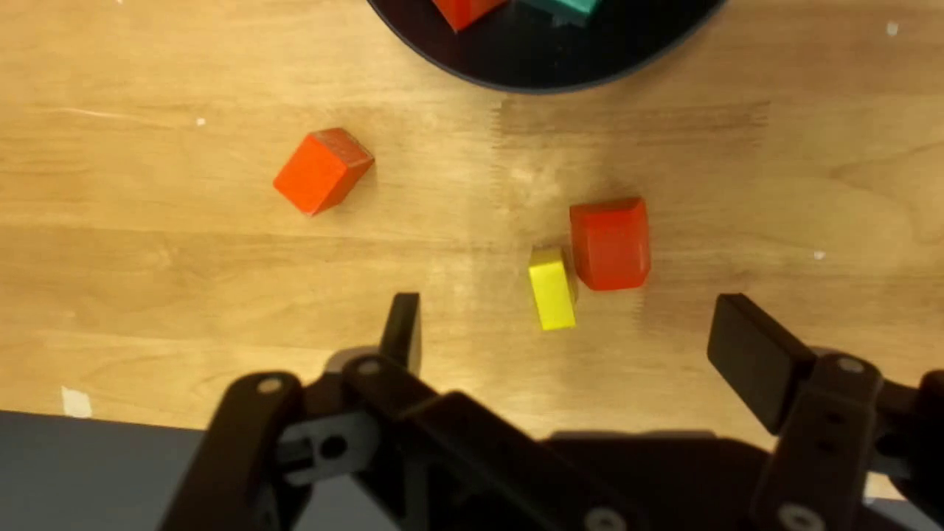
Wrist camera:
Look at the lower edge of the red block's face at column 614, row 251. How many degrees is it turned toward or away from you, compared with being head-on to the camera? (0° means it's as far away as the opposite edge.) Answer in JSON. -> {"direction": "away", "degrees": 16}
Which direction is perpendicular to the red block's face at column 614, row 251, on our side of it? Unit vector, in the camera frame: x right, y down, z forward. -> x=-0.12, y=0.29, z=-0.95
